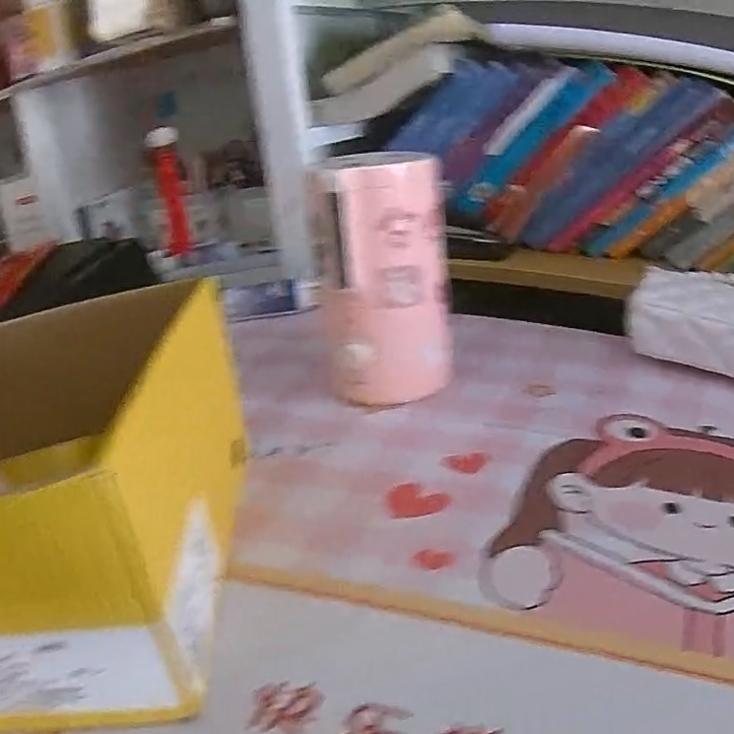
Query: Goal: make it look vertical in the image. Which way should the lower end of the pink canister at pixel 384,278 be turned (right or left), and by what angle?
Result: turn it 5 degrees left
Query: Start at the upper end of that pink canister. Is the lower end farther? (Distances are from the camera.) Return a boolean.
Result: true
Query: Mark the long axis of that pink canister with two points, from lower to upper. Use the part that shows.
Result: 394,405 and 373,153
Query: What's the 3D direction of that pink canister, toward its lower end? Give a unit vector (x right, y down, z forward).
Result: (0.09, 0.92, 0.39)
